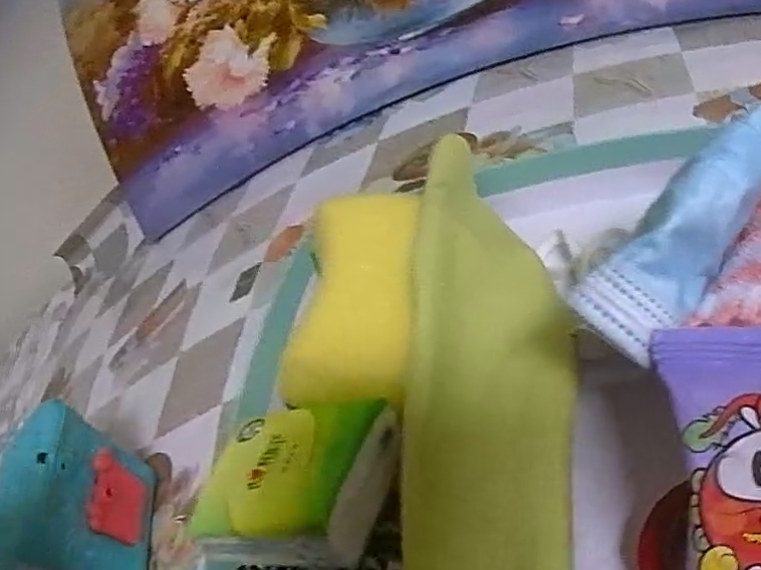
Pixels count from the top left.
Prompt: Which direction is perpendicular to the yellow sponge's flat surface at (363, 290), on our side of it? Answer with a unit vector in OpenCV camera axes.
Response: [-0.05, -0.71, -0.70]

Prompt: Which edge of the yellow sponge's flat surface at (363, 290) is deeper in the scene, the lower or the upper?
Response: the upper edge

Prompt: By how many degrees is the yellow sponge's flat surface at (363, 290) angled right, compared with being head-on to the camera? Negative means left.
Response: -6

